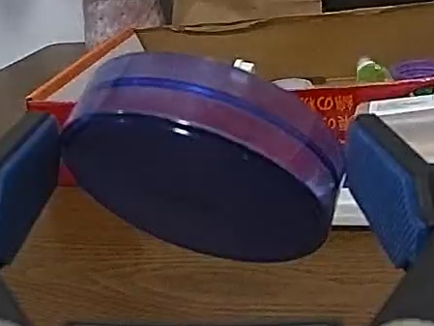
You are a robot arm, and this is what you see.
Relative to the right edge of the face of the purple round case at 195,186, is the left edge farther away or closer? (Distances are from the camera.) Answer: farther away
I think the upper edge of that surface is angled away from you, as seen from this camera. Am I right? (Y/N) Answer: N
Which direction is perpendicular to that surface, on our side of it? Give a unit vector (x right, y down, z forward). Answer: (-0.26, 0.73, -0.63)
